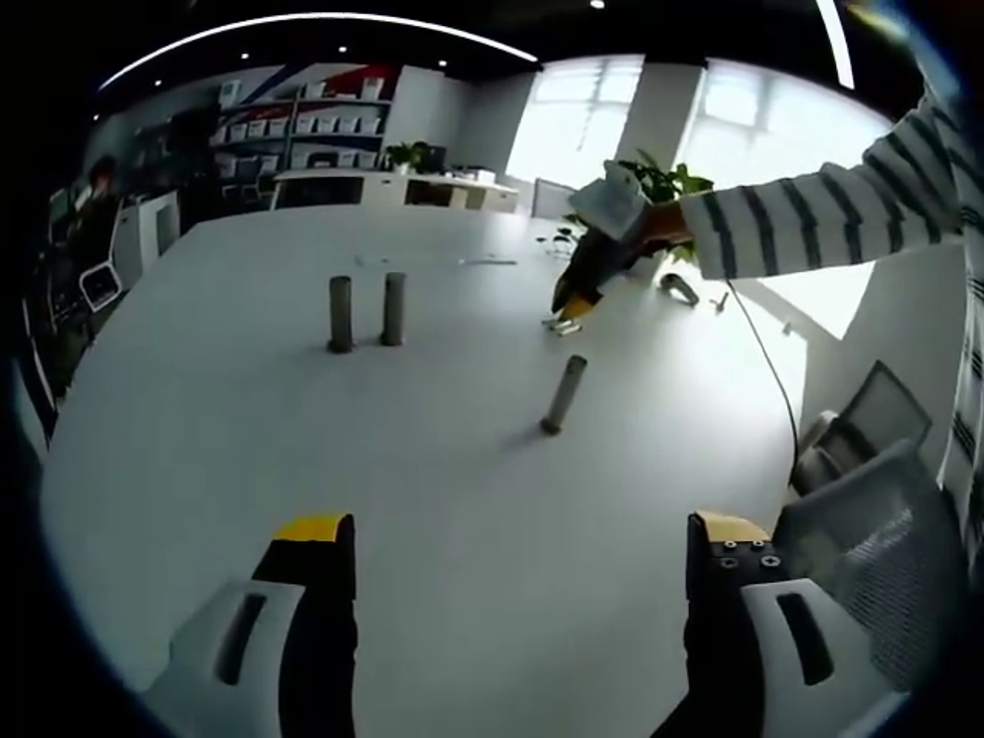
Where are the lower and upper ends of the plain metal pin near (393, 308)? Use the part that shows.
(392, 345) and (396, 272)
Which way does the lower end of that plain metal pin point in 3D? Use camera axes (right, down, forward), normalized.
[-0.19, 0.81, 0.55]
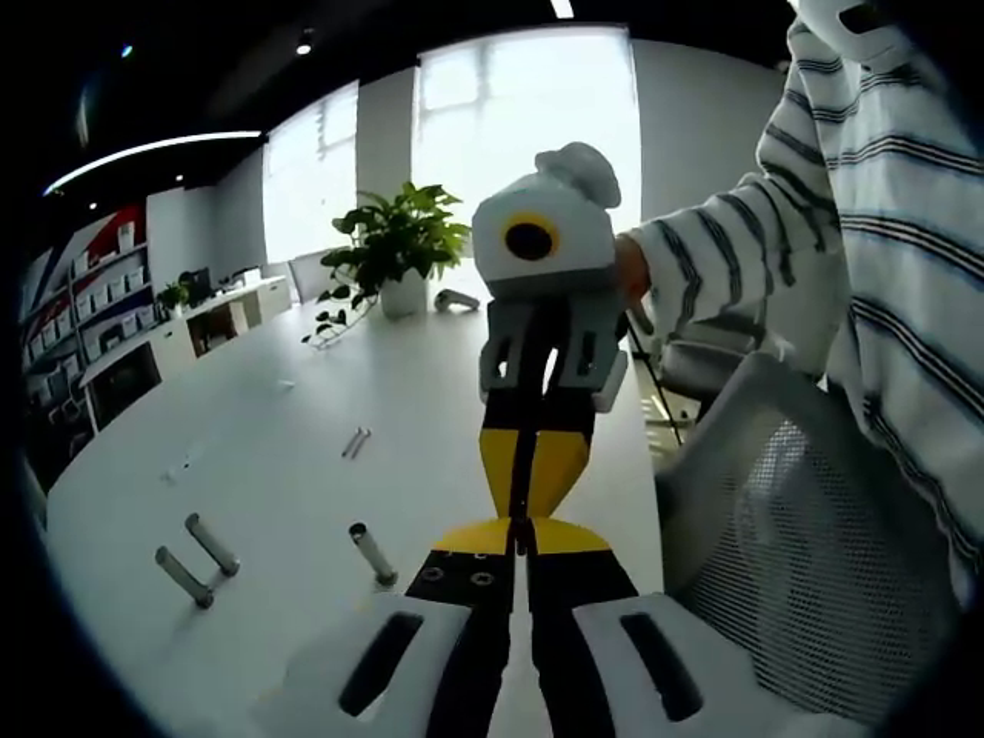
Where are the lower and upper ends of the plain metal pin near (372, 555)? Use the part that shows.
(393, 584) and (354, 524)
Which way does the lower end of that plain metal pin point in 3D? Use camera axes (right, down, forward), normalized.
[0.06, 0.90, 0.44]
